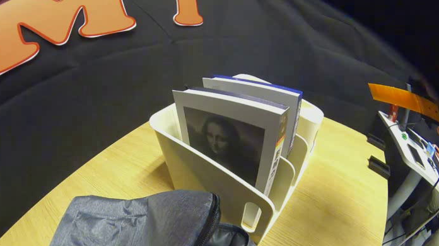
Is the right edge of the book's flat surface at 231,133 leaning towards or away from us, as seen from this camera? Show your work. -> Normal (right, down, forward): (-0.61, 0.36, -0.70)
Result: Towards.
